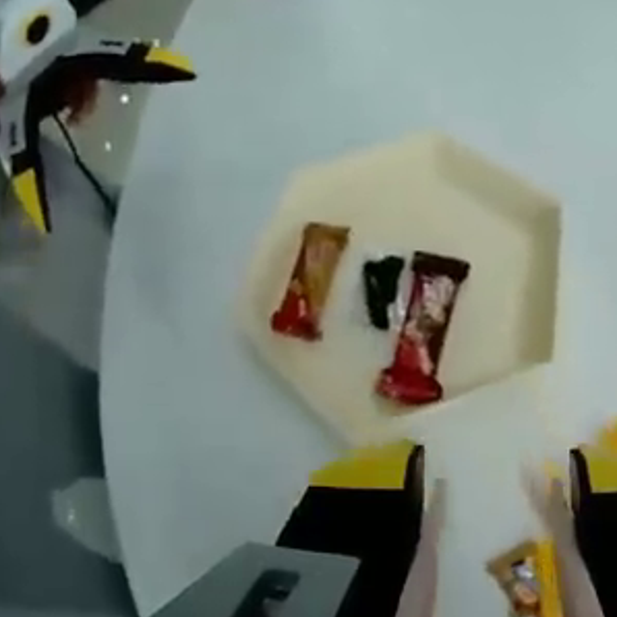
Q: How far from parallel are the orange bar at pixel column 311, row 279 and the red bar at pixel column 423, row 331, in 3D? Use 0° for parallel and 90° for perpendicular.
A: 7°
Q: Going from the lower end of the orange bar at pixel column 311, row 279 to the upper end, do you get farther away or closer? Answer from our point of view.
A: farther away
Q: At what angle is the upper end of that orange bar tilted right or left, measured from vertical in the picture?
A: 18° right
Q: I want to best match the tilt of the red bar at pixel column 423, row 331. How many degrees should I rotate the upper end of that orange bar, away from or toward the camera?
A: turn it 6° toward the camera
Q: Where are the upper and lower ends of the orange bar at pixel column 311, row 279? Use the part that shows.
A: column 331, row 221 and column 293, row 337
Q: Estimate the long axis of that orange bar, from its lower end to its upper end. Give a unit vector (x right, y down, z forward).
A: x=0.28, y=-0.86, z=0.42
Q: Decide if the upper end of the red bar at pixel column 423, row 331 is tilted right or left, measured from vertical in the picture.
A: right
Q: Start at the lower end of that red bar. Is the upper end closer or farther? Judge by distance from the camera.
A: farther
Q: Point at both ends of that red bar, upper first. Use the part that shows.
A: column 442, row 256 and column 404, row 405
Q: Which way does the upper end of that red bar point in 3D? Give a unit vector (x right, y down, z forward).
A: x=0.35, y=-0.88, z=0.33
